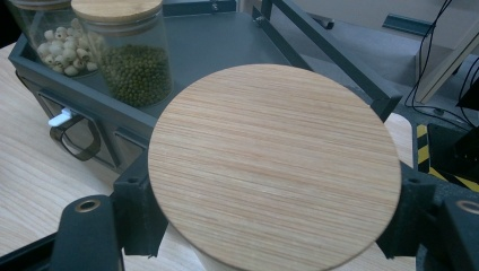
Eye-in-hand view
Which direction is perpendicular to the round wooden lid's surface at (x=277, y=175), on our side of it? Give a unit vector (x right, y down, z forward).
(-0.01, -0.54, -0.84)
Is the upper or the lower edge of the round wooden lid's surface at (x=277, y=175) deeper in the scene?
the upper edge
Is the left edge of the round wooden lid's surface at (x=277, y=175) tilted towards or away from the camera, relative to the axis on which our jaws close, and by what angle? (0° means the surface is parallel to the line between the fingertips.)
away from the camera by 1 deg
